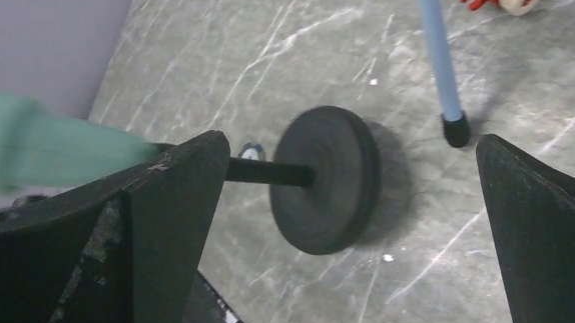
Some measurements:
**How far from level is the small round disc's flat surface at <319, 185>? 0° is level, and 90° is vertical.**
3 degrees

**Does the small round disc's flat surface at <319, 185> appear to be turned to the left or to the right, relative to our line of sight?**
left

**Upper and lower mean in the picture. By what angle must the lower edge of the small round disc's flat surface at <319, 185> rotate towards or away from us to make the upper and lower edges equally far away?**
turn it away from us by 4 degrees

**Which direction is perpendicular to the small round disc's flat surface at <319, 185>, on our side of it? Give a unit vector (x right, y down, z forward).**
(-0.74, -0.10, -0.67)

